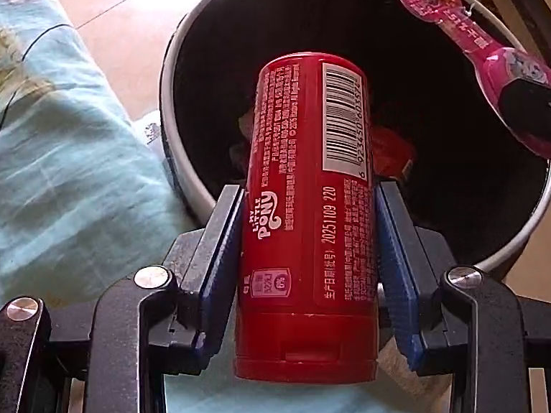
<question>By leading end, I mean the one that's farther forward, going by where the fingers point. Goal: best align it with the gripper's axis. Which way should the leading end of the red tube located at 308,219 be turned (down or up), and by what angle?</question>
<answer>turn it down by 40°</answer>
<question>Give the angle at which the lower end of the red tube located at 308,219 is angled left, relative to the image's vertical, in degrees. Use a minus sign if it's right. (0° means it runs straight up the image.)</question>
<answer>3</answer>
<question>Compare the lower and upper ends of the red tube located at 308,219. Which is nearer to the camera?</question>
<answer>the lower end</answer>
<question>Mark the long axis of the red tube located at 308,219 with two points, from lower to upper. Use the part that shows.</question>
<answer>300,384 and 315,52</answer>
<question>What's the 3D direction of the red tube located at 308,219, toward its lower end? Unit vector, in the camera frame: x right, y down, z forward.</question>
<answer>(-0.07, 0.95, -0.32)</answer>
